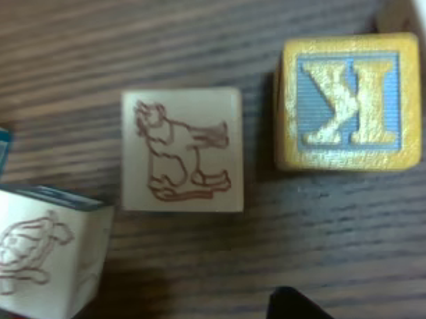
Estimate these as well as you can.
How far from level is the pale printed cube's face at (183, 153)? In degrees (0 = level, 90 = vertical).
1 deg.
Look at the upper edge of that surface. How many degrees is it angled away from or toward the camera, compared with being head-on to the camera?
Away from the camera by 2 deg.
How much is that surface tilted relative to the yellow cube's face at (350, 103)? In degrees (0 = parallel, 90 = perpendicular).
1 deg.
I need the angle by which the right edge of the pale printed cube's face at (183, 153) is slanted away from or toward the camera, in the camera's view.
Toward the camera by 7 deg.
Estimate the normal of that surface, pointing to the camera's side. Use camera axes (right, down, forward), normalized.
x=-0.06, y=-0.03, z=-1.00
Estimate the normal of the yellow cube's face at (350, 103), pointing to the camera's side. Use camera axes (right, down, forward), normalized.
x=-0.06, y=-0.01, z=-1.00
